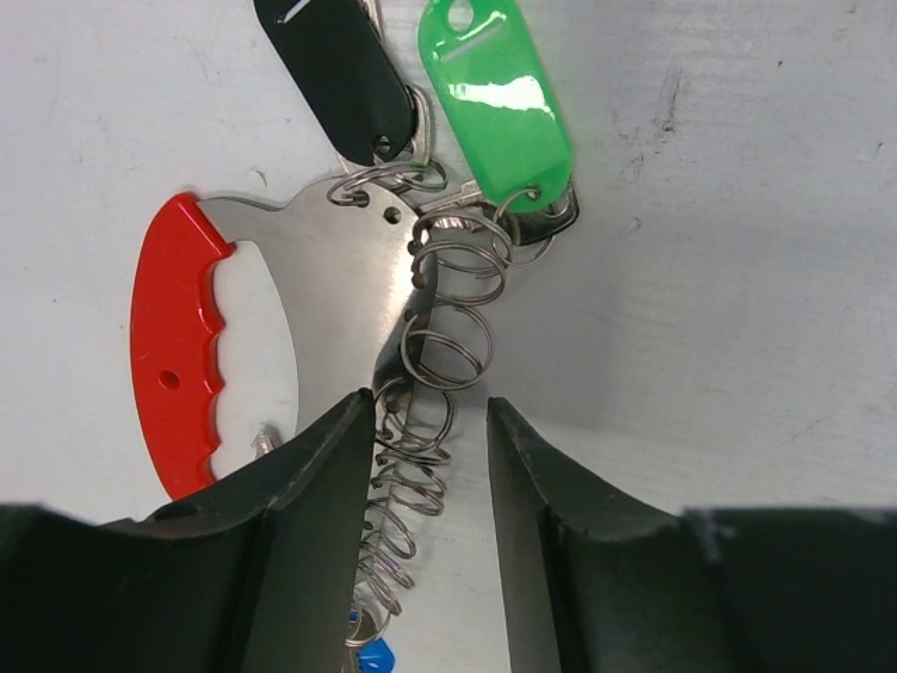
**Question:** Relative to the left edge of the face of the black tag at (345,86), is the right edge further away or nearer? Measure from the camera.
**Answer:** Nearer

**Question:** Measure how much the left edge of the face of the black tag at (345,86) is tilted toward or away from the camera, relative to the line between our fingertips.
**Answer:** 11 deg away from the camera

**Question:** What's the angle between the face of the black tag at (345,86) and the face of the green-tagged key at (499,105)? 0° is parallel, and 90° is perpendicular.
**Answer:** 5 deg

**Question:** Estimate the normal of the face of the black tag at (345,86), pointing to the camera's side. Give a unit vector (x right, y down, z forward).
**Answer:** [-0.20, 0.46, -0.86]

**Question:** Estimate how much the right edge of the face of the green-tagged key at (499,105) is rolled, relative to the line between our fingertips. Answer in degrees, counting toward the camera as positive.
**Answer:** 11

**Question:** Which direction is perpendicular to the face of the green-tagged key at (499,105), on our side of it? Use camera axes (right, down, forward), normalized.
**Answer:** [-0.20, 0.38, -0.90]

